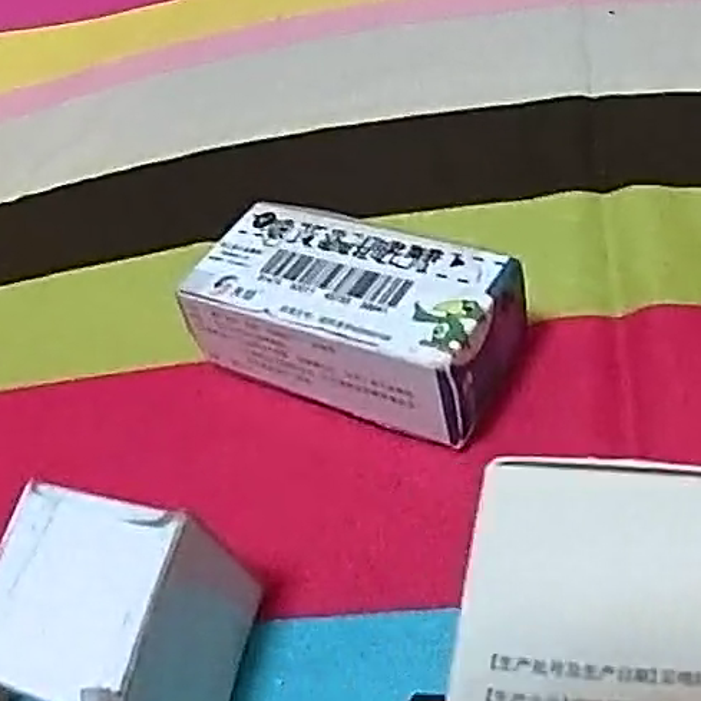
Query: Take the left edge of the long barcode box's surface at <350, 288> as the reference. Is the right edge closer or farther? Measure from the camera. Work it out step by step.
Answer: Normal (right, down, forward): x=-0.28, y=-0.63, z=-0.72
Result: Closer
